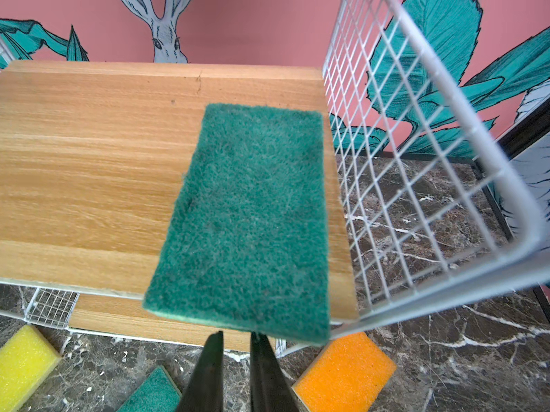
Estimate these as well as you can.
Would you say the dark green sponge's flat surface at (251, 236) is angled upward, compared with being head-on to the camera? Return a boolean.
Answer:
true
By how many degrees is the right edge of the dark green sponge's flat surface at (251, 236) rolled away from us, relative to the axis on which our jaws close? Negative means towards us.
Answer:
-4
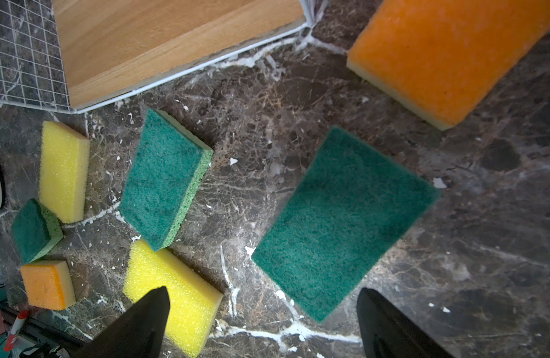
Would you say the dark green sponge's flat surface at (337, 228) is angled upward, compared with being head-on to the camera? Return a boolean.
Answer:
false
